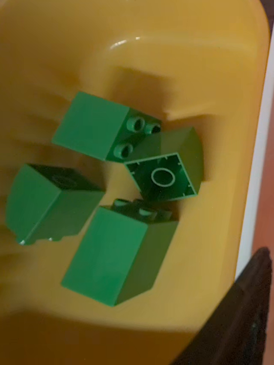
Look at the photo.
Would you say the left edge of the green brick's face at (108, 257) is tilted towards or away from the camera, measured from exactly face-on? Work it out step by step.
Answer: Normal (right, down, forward): x=-0.56, y=-0.09, z=-0.82
Result: Away
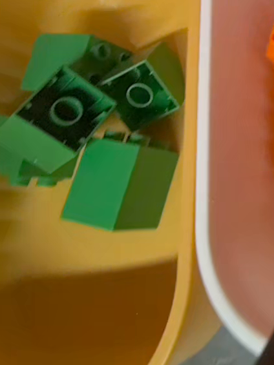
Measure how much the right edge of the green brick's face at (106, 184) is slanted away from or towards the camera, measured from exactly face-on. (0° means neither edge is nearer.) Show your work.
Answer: Normal (right, down, forward): x=-0.61, y=-0.11, z=-0.78
Result: 41 deg towards
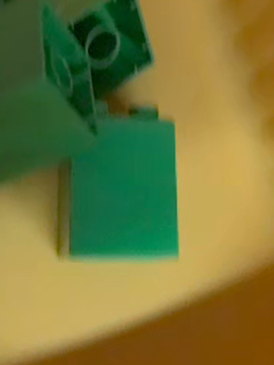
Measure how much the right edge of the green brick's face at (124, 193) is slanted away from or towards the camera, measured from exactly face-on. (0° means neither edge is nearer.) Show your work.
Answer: Normal (right, down, forward): x=0.21, y=-0.11, z=-0.97
Result: 11 deg away
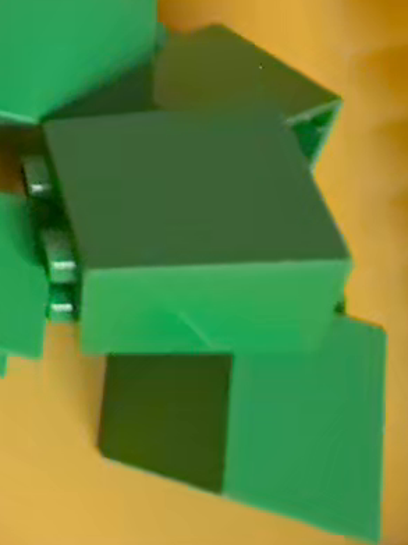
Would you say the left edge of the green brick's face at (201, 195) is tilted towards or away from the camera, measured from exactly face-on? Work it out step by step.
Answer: Normal (right, down, forward): x=0.15, y=-0.42, z=-0.89
Result: Towards
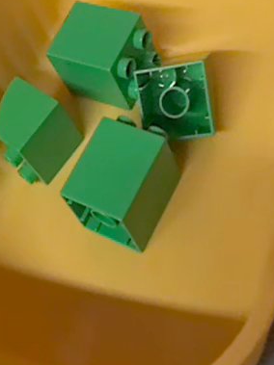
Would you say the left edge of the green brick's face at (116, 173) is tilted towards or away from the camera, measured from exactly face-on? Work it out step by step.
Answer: Normal (right, down, forward): x=-0.27, y=-0.47, z=-0.84
Result: Away
